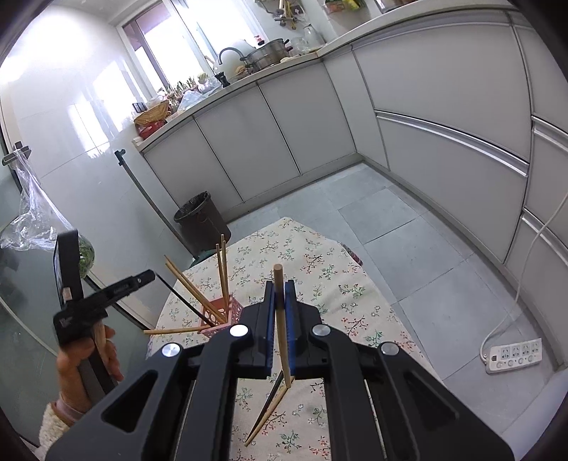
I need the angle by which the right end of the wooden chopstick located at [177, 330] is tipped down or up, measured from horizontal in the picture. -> 5° up
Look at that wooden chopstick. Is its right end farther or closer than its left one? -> farther
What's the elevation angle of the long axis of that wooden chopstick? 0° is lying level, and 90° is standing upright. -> 51°
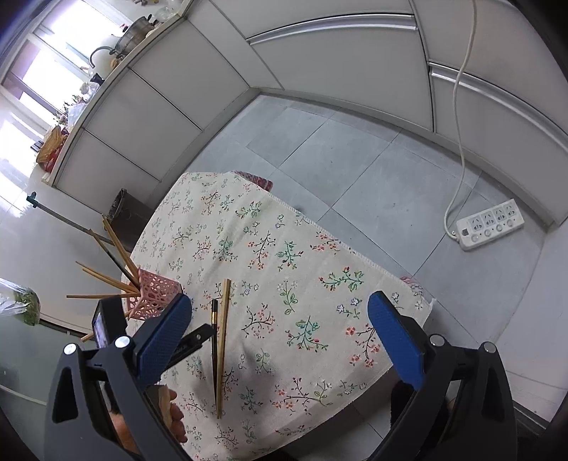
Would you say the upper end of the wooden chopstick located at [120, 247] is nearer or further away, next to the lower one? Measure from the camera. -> nearer
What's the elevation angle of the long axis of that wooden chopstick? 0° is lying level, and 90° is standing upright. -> 55°
